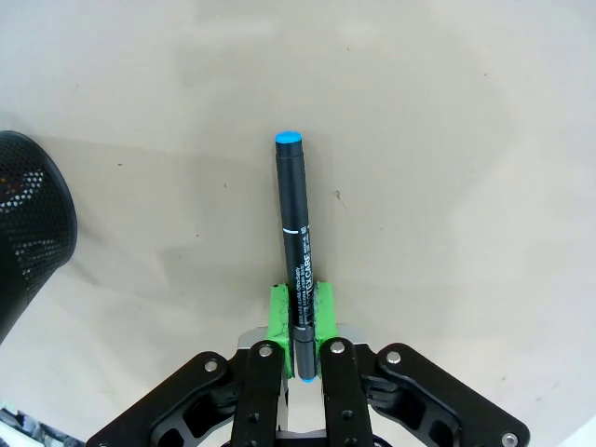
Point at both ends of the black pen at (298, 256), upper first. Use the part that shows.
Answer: (288, 131) and (308, 381)
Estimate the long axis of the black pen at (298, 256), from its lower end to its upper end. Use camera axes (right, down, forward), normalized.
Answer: [-0.07, -0.96, -0.26]
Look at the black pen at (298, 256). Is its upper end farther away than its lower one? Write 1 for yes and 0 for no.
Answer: 0
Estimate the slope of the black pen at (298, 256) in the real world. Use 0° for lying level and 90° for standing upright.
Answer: 14°
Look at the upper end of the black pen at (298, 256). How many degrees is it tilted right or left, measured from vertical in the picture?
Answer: Left by 4°
